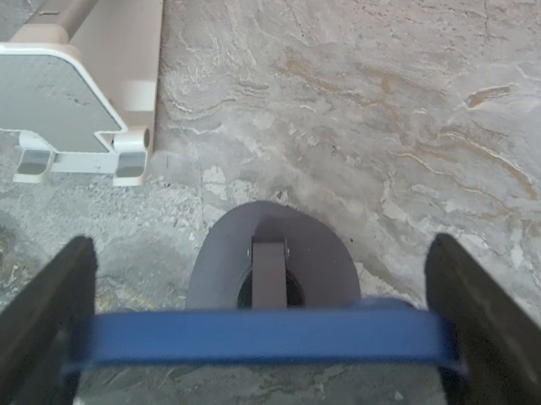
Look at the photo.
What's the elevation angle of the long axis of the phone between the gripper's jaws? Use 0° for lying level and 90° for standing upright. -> 2 degrees
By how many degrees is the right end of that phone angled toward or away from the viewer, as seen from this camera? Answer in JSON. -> {"direction": "toward", "degrees": 2}
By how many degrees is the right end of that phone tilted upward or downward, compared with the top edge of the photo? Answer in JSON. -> {"direction": "up", "degrees": 1}
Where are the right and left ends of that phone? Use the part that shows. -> column 454, row 335 and column 78, row 340
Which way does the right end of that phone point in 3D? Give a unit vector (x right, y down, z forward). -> [1.00, -0.02, -0.02]
